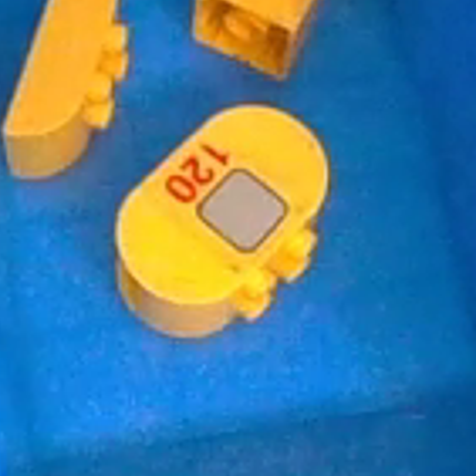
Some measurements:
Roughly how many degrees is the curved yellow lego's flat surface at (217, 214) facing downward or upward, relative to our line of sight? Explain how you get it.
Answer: Normal (right, down, forward): [0.05, -0.34, -0.94]
Result: Upward by 21°.
